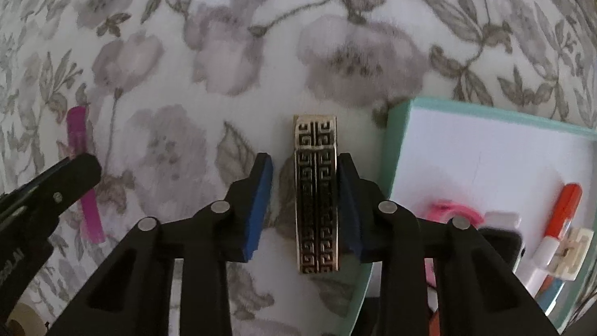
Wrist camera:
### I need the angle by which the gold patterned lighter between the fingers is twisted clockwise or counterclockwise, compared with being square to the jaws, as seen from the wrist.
4° counterclockwise

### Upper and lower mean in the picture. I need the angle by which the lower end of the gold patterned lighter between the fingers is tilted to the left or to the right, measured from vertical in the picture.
3° to the right

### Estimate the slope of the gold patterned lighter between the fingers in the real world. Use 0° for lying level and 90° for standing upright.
1°

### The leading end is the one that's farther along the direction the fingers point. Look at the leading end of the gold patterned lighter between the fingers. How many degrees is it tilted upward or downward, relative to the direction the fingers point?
62° upward

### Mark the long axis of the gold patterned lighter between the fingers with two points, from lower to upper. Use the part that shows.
(321, 272) and (313, 114)

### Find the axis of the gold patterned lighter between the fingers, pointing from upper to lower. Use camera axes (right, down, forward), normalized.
x=0.05, y=1.00, z=0.05

